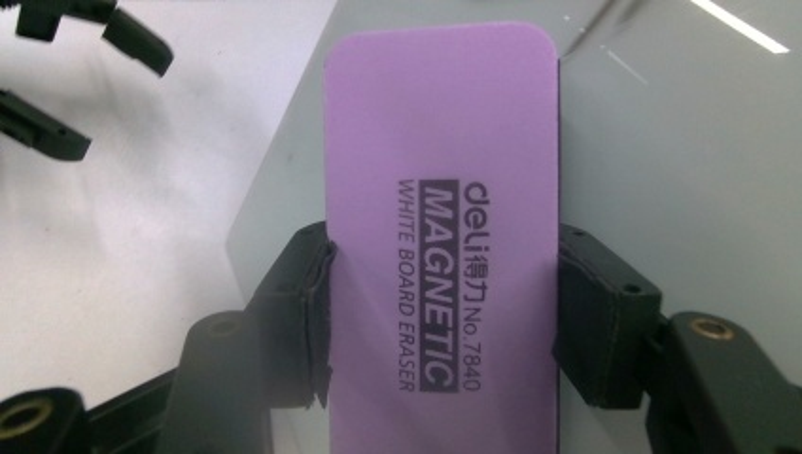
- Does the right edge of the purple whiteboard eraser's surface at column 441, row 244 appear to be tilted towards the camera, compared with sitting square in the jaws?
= Yes
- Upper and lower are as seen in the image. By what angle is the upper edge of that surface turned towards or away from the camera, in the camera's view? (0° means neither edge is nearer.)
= 4 degrees towards the camera
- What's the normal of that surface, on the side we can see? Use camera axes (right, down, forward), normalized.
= [-0.15, 0.02, -0.99]
